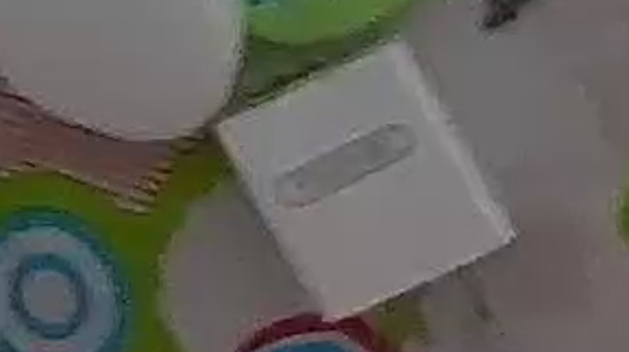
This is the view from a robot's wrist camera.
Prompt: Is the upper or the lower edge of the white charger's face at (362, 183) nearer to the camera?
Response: upper

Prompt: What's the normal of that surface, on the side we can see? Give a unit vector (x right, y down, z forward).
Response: [-0.14, 0.19, -0.97]

